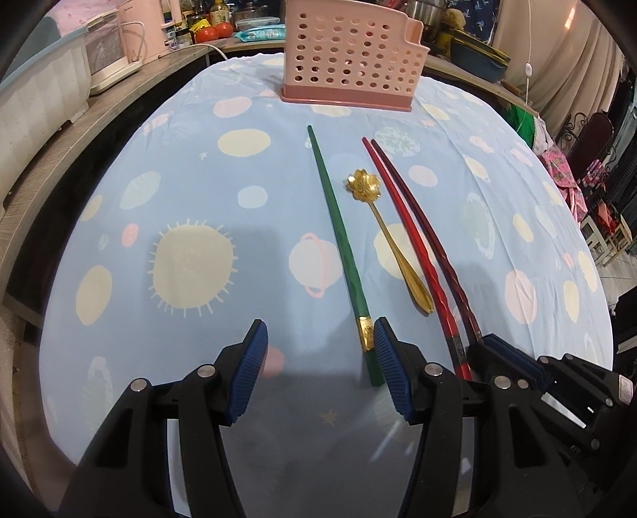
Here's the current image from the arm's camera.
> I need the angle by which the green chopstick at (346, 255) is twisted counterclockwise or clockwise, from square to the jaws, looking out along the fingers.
14 degrees counterclockwise
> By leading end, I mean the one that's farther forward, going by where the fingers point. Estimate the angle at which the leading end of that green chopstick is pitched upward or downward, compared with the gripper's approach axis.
45 degrees upward
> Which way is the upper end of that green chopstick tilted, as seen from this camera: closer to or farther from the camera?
farther from the camera
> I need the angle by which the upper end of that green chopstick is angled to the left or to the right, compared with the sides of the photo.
15 degrees to the left
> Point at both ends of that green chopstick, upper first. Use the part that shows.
(308, 125) and (378, 386)
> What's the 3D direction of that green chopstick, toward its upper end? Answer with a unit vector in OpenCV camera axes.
[-0.17, -0.86, 0.48]
